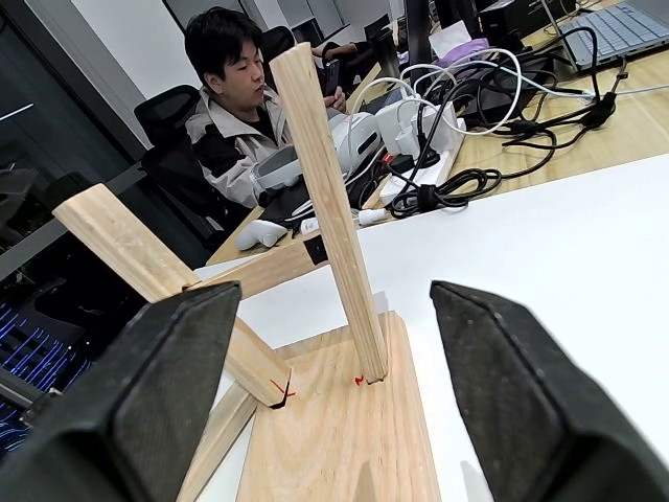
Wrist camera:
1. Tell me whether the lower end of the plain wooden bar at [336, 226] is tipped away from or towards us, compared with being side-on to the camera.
away
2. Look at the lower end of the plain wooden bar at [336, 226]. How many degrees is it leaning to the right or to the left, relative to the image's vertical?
15° right
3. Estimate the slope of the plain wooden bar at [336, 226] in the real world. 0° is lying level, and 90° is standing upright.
75°
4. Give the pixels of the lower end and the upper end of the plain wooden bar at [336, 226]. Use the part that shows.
[378, 380] and [287, 48]
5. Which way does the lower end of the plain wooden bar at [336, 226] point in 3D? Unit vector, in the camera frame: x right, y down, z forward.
x=0.26, y=0.89, z=0.38
